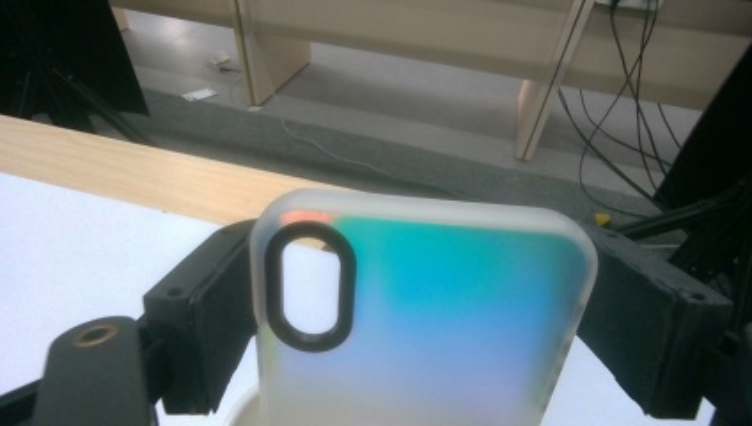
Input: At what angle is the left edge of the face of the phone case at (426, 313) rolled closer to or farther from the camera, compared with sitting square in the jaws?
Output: 1 deg farther
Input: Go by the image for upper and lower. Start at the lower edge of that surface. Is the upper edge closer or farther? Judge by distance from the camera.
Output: closer
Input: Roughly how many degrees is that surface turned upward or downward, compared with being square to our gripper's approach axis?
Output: 6 deg down
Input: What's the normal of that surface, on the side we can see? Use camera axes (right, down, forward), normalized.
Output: (-0.01, 0.40, -0.92)
